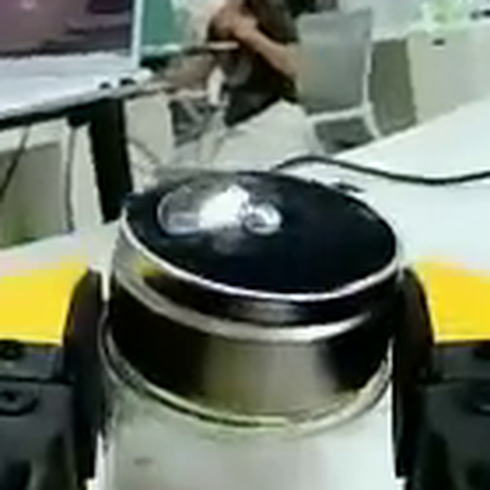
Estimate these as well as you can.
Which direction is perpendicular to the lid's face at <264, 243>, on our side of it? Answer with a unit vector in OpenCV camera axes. (0.12, -0.84, -0.52)
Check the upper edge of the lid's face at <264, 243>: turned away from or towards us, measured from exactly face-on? away
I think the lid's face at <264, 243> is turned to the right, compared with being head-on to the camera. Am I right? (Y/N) Y
